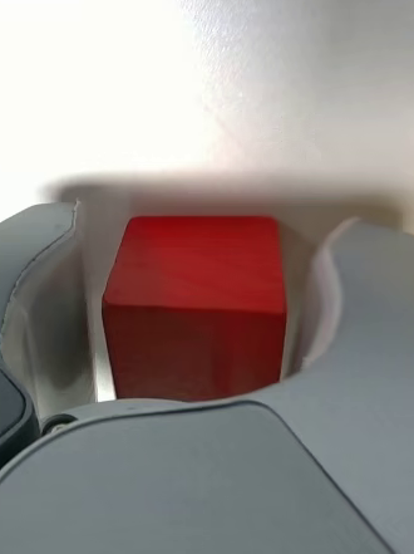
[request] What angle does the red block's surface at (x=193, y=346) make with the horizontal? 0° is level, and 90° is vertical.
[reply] 7 deg
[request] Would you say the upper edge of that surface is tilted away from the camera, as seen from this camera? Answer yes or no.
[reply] No
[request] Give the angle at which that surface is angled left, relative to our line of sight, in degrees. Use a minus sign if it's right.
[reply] 5
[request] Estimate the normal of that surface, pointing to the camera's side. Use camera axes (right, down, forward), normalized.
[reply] (-0.04, 0.49, -0.87)
